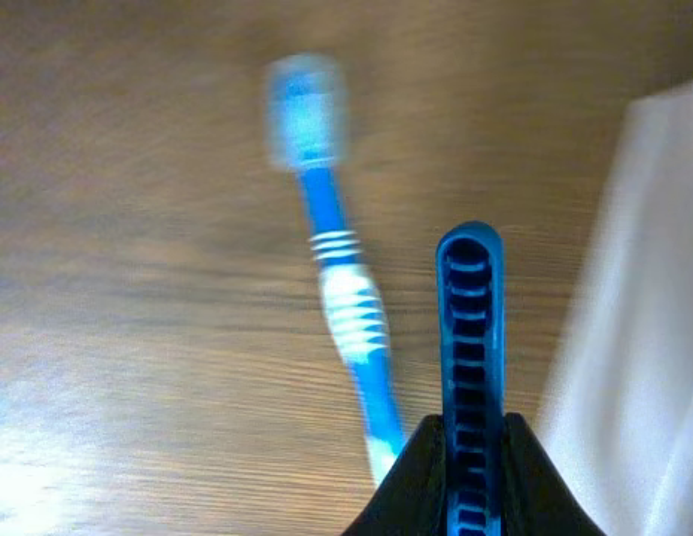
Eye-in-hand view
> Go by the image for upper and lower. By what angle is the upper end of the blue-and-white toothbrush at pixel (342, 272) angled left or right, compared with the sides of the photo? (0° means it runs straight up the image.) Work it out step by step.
Ends: upper (284, 56); lower (398, 476)
Result: 15° left
